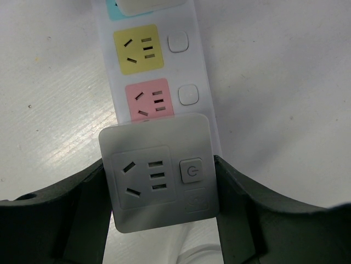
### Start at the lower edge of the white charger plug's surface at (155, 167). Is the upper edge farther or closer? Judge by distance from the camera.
closer

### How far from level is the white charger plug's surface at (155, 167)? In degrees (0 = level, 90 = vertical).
2 degrees

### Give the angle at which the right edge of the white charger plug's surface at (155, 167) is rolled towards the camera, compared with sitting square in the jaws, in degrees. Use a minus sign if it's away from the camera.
-4

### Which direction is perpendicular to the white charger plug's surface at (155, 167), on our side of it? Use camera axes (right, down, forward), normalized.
(0.06, 0.08, -0.99)

